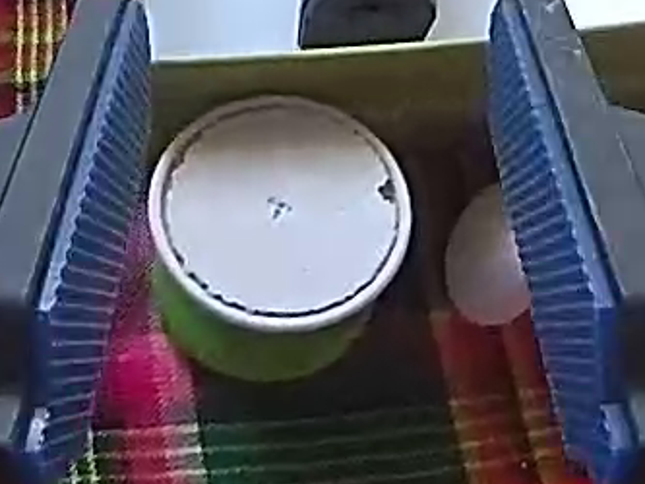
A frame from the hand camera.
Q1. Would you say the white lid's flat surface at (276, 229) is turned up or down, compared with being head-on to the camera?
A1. up

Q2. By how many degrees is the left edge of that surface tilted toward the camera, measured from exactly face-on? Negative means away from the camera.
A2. 5

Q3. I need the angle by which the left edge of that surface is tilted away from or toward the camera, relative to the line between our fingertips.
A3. toward by 5 degrees

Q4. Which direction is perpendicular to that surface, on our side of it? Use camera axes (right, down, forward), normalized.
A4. [0.11, -0.35, -0.93]

